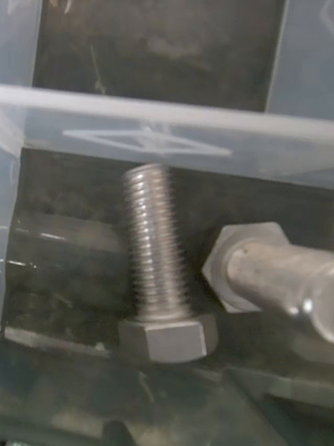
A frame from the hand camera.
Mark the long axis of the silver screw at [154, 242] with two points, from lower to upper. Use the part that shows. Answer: [166, 321] and [143, 165]
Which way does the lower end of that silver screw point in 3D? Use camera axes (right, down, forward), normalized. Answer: [0.16, 0.98, -0.08]
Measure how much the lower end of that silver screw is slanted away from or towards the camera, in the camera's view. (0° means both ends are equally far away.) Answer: 2° towards
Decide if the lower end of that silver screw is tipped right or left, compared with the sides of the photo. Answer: right
